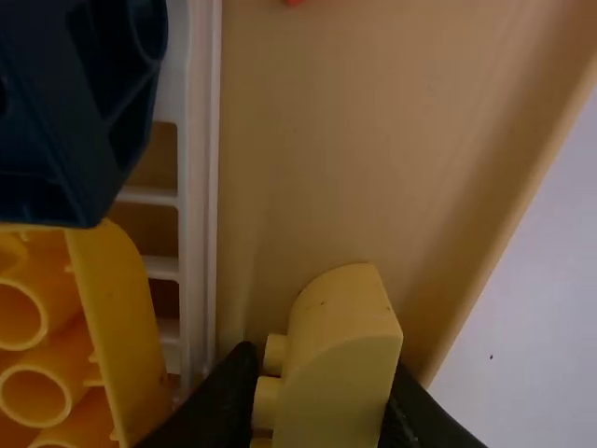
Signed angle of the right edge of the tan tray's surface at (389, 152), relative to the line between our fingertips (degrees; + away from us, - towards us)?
-2

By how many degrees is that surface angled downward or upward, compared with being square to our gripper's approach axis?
upward by 10 degrees

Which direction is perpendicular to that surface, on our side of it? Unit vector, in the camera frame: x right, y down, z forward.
x=-0.06, y=0.27, z=-0.96

